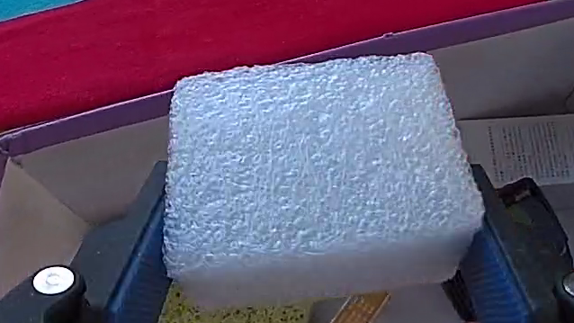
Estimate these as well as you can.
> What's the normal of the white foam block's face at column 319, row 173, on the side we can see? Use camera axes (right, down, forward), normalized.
(-0.11, -0.53, -0.84)
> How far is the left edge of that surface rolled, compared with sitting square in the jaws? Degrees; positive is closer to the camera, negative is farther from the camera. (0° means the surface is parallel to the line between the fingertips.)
-4
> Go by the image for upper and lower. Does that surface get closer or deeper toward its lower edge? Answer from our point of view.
Closer
